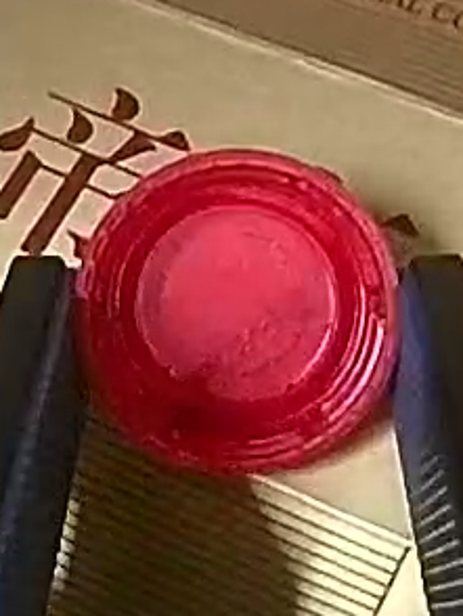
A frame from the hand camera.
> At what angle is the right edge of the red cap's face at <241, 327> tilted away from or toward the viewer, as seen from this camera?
6 degrees toward
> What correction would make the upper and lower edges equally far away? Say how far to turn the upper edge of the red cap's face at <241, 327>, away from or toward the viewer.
Turn it 2 degrees toward the viewer
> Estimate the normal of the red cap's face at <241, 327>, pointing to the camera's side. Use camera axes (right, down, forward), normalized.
[-0.11, -0.06, -0.99]
